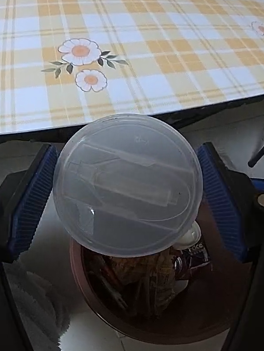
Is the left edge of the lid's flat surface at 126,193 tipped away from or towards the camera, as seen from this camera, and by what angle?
0°

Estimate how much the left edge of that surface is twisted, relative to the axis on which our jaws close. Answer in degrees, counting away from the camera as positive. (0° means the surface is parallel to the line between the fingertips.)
1

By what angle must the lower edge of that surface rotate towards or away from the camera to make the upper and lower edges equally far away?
turn it away from the camera by 1°

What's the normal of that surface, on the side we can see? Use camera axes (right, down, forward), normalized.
(0.01, -0.08, -1.00)

